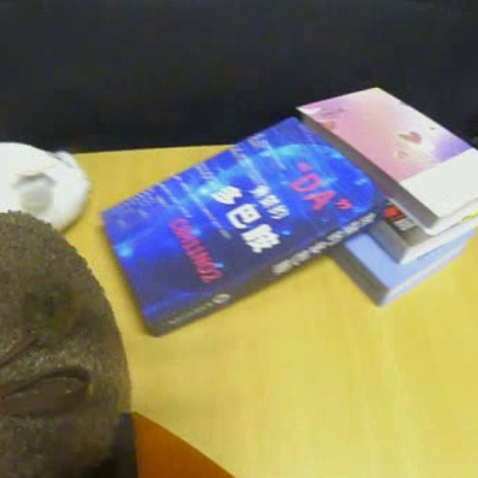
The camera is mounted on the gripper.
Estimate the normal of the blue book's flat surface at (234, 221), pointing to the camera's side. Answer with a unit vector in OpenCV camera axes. x=-0.17, y=-0.57, z=-0.80
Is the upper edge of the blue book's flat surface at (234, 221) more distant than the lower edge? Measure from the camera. yes
